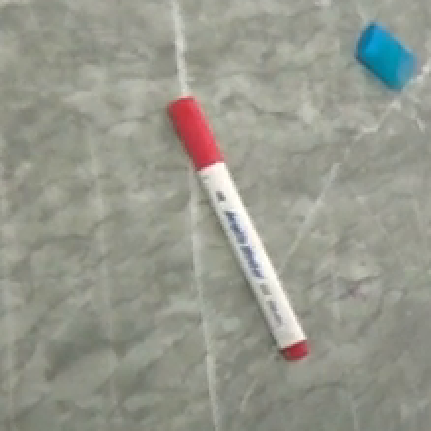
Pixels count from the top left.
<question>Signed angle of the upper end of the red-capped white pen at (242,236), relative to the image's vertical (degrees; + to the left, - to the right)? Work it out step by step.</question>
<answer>Ends: upper (179,99); lower (299,359)
Result: 25</answer>
